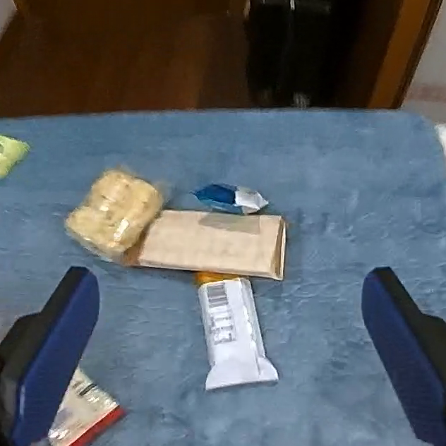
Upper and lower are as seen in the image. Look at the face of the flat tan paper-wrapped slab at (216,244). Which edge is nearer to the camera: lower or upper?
lower

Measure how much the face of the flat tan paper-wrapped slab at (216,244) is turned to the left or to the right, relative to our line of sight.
15° left

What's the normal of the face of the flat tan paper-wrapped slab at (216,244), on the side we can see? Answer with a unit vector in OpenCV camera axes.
(-0.21, -0.54, -0.82)

